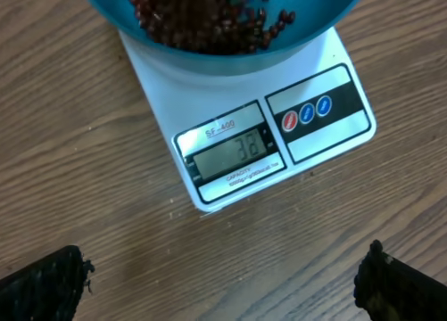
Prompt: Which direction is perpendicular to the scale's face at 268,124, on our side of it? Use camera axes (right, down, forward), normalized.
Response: (0.05, -0.01, -1.00)

